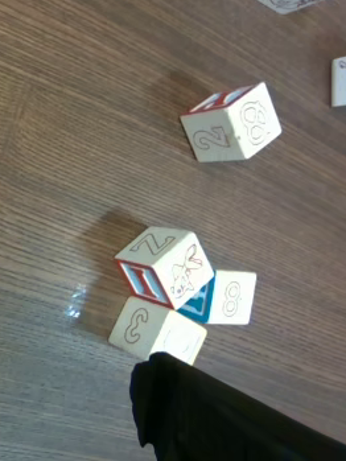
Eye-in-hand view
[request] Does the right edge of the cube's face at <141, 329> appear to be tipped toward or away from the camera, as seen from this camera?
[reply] Toward
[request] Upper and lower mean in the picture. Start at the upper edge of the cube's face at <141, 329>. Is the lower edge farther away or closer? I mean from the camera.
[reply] Closer
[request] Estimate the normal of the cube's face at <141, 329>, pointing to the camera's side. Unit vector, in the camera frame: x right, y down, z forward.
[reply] (-0.56, -0.41, -0.72)
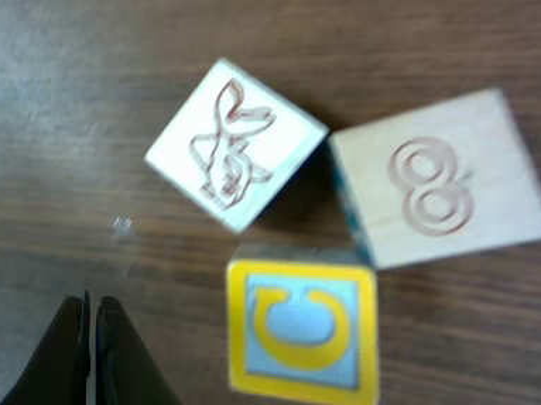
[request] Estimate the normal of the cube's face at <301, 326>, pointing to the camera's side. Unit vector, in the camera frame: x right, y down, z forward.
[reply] (-0.03, 0.09, -1.00)
